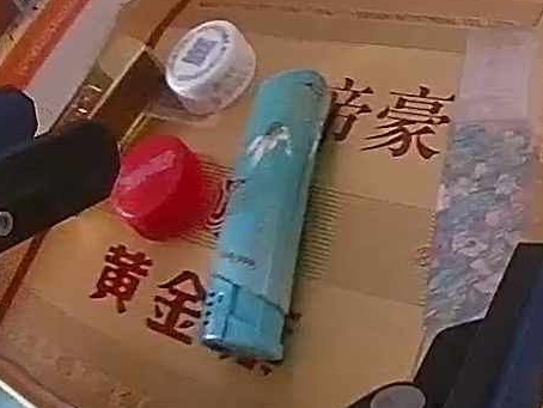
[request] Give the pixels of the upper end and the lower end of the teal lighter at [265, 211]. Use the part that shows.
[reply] [299, 66] and [241, 359]
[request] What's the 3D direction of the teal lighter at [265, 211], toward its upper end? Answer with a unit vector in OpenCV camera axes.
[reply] [0.20, -0.87, 0.45]
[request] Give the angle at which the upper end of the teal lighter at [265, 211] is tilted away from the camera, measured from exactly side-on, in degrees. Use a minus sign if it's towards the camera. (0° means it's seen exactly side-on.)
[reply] 27
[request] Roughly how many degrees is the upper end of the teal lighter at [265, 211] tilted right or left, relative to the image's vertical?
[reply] 11° right
